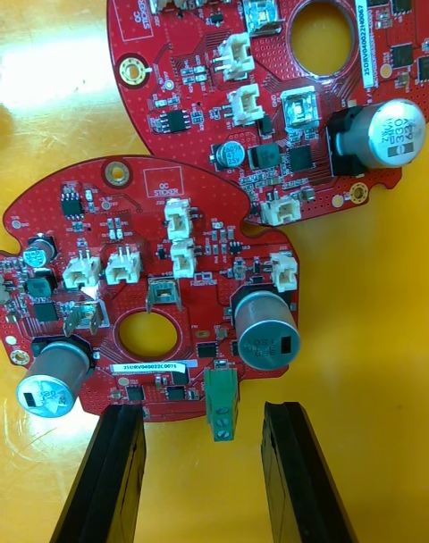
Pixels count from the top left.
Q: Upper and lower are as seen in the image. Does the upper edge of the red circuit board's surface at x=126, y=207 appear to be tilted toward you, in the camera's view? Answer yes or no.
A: yes
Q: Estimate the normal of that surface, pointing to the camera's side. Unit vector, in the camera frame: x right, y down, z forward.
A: (0.04, 0.44, -0.90)
